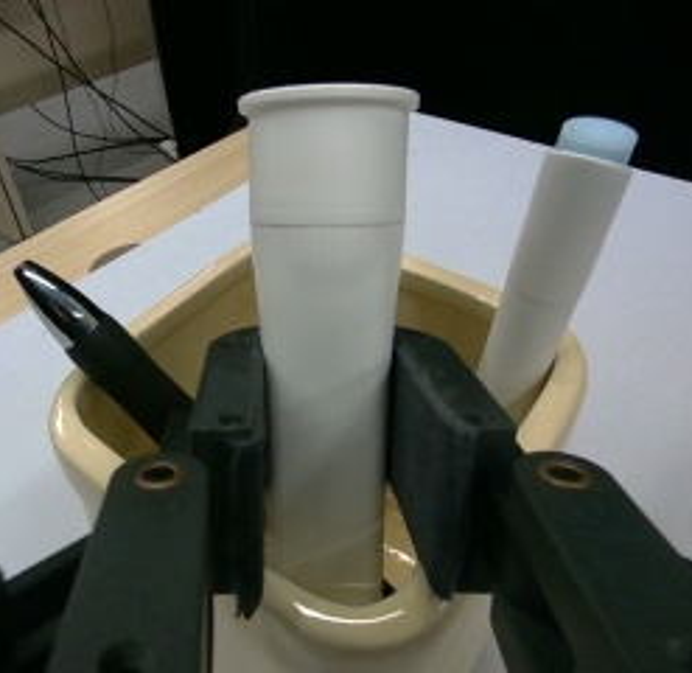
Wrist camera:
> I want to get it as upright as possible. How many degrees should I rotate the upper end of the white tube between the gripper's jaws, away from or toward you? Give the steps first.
Ends: upper <334, 86>; lower <324, 602>
Axis, lower to upper (right, down, forward): [0.02, -0.97, -0.22]
Up: [0.01, -0.75, -0.67]
Result: turn it 29° toward me
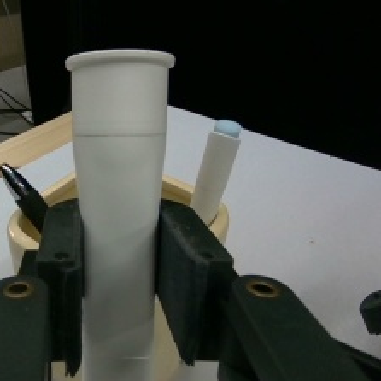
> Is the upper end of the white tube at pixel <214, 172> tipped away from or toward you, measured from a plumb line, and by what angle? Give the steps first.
Ends: upper <228, 120>; lower <200, 222>
Axis, lower to upper (right, down, forward): [0.18, -0.81, -0.55]
Up: [0.13, -0.82, -0.55]
Result: 0°
